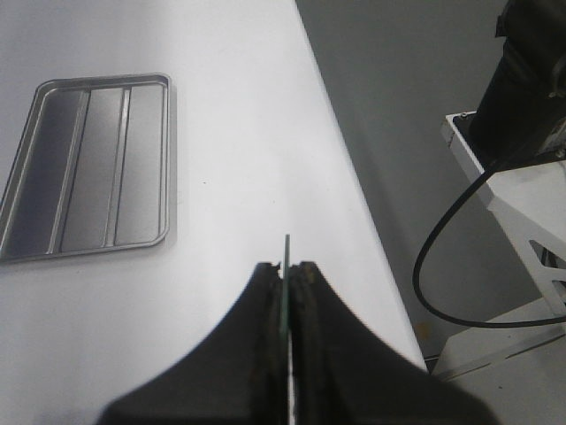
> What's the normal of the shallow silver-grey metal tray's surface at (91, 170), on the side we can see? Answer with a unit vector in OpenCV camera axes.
[0.02, -0.59, -0.81]
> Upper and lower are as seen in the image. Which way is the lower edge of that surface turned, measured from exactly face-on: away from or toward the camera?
toward the camera
